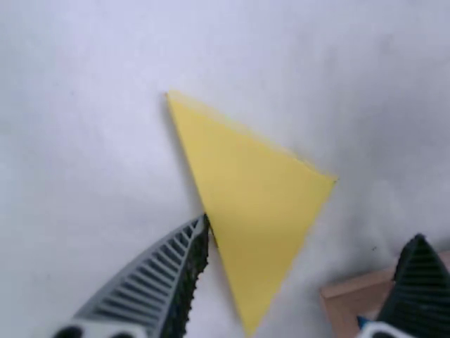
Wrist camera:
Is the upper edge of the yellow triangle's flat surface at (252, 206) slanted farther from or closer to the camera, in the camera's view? closer
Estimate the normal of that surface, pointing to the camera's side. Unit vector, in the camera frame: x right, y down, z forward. (0.00, 0.18, -0.98)
